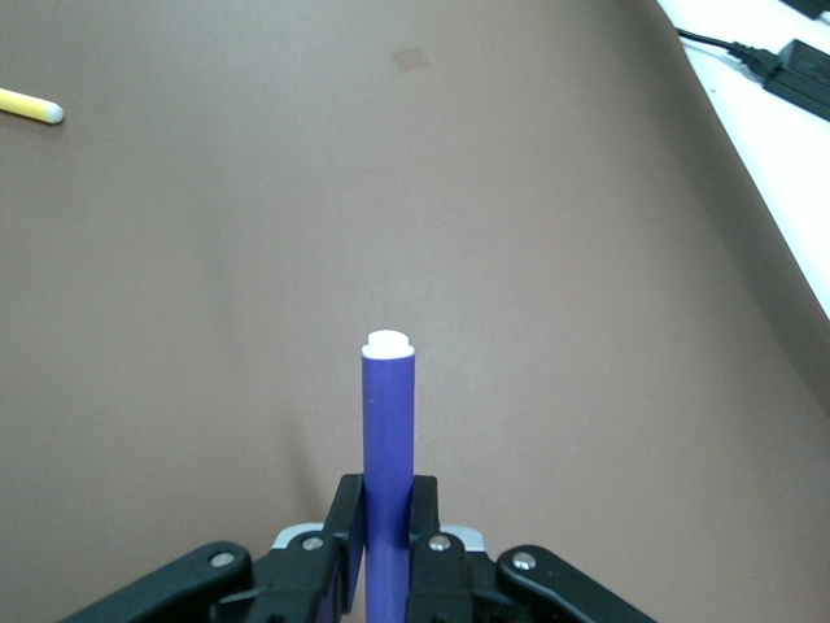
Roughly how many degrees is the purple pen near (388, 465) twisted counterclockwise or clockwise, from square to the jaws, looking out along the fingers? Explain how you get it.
Ends: lower (385, 622); upper (391, 330)
Axis, upper to lower (right, down, forward): [-0.03, 0.98, 0.18]
Fingers: [0.01, -0.08, 1.00]
Result: 3 degrees clockwise
